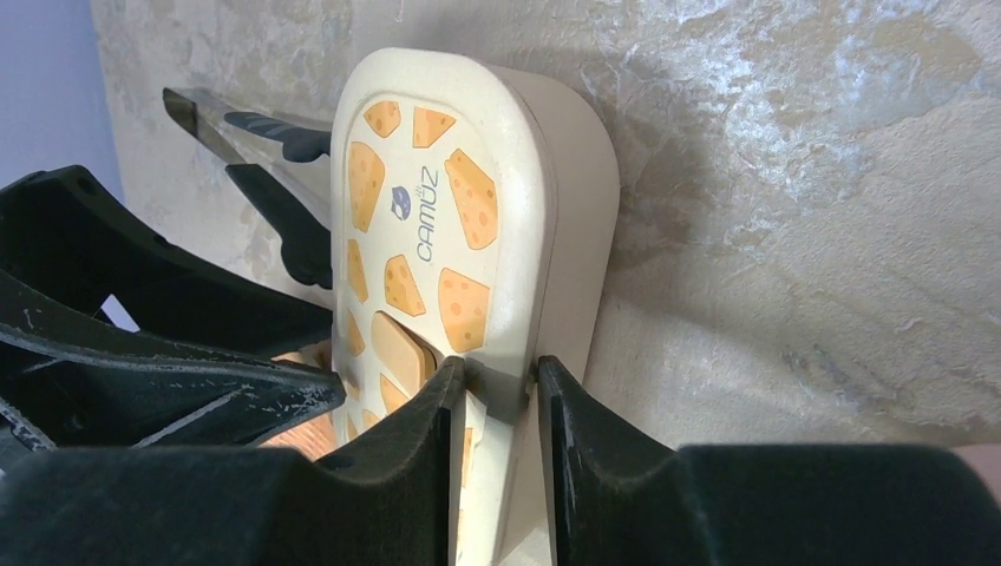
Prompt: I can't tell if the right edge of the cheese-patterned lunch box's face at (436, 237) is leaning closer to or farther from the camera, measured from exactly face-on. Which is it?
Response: closer to the camera

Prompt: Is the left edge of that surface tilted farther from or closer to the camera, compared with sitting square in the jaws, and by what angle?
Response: 43° farther from the camera

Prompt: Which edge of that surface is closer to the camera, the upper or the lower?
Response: the upper edge

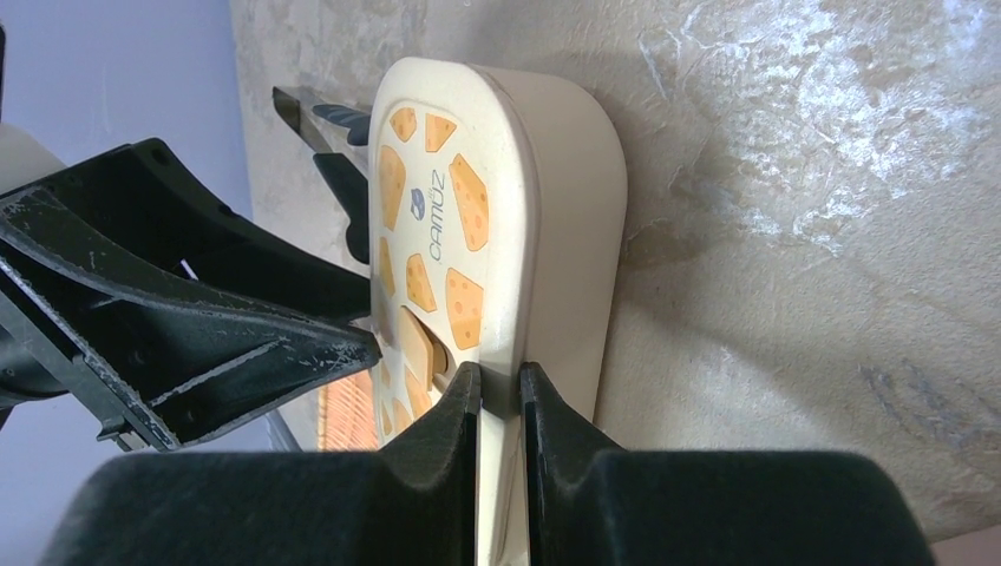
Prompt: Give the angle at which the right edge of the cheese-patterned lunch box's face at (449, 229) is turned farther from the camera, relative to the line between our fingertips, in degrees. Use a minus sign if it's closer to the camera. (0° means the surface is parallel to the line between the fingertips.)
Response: -55

